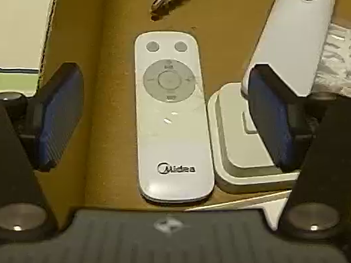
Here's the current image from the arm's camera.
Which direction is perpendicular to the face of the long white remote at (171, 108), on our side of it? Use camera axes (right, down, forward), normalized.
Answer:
x=0.04, y=-0.47, z=-0.88
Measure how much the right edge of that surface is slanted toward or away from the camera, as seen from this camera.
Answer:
2 degrees away
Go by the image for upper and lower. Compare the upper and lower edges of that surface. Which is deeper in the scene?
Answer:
upper
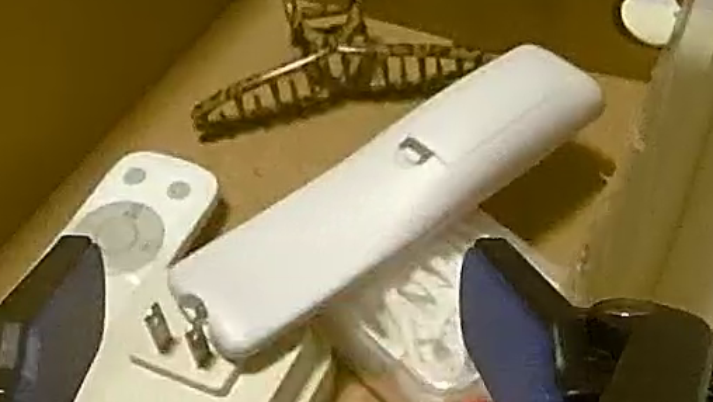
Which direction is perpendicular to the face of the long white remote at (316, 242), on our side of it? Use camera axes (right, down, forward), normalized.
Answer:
x=-0.10, y=-0.64, z=-0.77
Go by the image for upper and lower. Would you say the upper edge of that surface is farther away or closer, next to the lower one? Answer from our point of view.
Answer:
farther away
